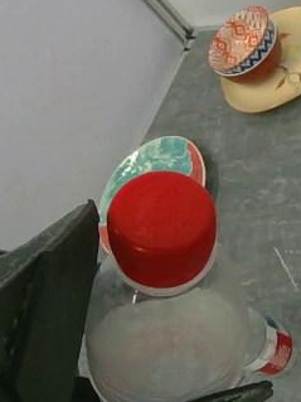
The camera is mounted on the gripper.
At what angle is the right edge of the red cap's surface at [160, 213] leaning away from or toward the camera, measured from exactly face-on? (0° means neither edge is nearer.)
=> Toward the camera by 3°
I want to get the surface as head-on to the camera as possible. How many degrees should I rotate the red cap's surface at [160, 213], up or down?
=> Turn it down by 28°
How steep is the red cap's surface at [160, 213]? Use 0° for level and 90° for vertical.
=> 35°
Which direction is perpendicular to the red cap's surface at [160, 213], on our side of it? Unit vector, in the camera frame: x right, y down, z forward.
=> x=-0.07, y=-0.49, z=-0.87
